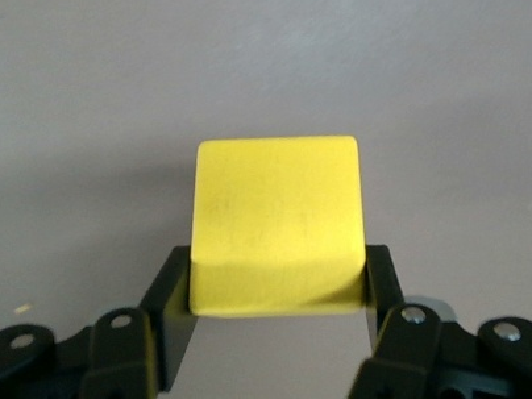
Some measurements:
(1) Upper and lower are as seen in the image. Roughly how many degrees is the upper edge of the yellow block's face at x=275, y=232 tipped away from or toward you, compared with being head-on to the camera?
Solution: 6 deg away
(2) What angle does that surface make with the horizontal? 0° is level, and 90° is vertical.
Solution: 23 deg
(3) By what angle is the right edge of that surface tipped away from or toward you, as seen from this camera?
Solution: 5 deg toward
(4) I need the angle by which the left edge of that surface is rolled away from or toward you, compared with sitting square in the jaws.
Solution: 1 deg away
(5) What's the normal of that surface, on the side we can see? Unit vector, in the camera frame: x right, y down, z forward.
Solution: x=-0.10, y=-0.16, z=-0.98
